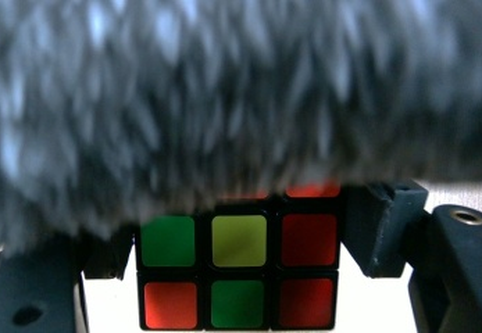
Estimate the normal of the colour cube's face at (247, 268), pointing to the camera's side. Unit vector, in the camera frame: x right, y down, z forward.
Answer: (0.12, 0.17, -0.98)
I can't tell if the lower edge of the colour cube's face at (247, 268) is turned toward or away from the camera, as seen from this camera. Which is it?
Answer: away
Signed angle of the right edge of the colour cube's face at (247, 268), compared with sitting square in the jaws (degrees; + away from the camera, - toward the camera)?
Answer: 1
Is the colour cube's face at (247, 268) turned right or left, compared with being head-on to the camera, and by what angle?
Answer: right by 9 deg
